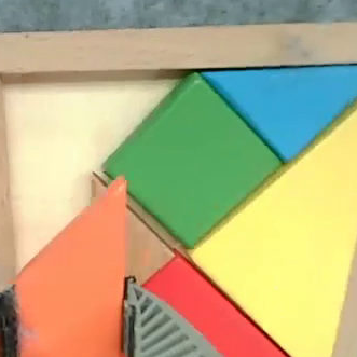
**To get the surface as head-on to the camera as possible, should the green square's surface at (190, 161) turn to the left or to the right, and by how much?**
turn it left by 15 deg

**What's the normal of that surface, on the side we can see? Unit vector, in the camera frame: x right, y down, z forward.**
[0.23, 0.24, -0.94]

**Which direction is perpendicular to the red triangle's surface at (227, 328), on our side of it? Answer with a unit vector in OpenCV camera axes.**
[0.21, 0.29, -0.94]

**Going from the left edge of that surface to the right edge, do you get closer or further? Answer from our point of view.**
further

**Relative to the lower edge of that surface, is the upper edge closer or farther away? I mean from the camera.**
closer

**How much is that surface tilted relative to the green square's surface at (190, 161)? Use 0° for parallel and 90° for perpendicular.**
3 deg

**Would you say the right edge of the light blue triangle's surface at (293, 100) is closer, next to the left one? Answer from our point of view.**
no

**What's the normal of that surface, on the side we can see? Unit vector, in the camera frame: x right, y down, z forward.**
[0.24, 0.23, -0.94]

